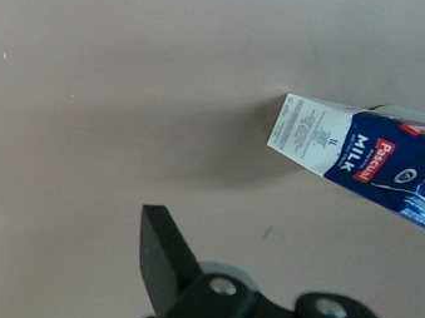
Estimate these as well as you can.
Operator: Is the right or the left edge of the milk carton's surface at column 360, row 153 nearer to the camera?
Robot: Right
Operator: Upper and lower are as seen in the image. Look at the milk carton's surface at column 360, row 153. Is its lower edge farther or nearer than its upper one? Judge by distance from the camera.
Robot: Nearer
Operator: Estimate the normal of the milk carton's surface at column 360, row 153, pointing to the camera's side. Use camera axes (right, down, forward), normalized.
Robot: (-0.80, -0.24, -0.55)
